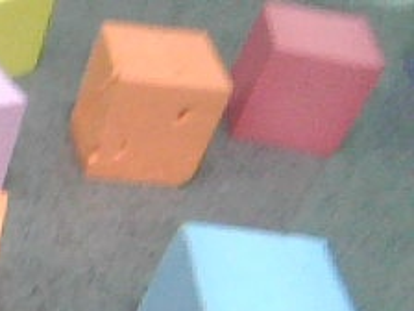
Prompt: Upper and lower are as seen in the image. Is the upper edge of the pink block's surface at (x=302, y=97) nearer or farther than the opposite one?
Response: Nearer

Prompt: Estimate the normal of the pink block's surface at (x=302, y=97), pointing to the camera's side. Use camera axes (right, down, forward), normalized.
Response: x=0.07, y=0.58, z=-0.81

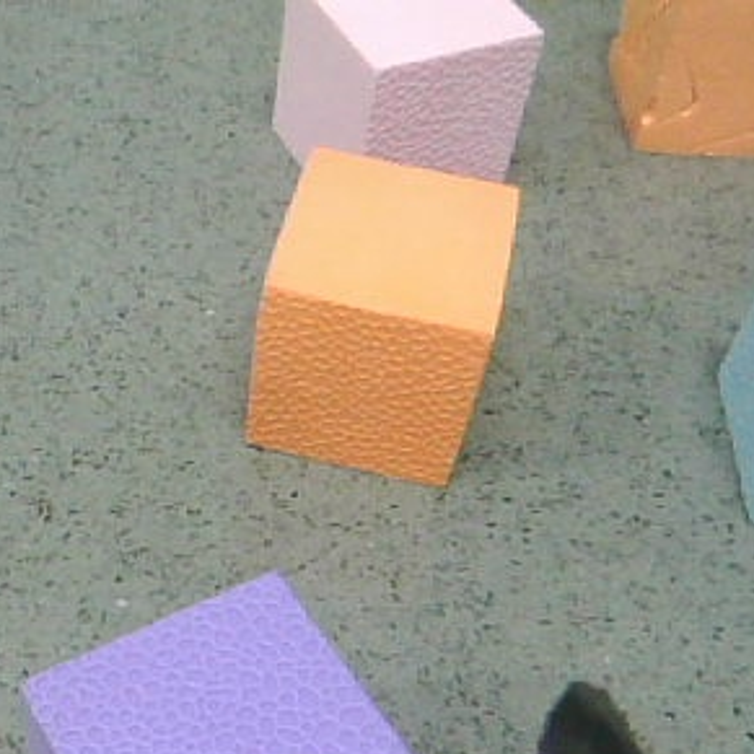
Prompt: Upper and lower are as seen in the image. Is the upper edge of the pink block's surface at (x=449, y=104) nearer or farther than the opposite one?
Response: Nearer

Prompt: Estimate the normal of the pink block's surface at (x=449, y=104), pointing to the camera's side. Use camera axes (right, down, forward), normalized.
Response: x=0.47, y=0.65, z=-0.60

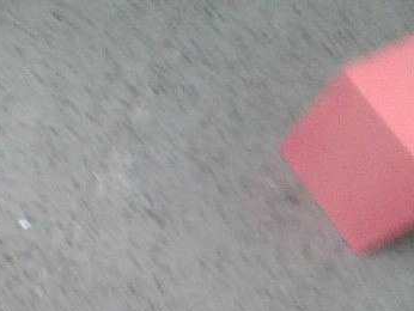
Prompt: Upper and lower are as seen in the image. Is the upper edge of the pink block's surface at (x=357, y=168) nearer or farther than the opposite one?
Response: Nearer

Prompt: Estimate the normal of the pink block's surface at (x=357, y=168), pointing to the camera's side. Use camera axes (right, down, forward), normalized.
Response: x=-0.81, y=0.38, z=-0.44

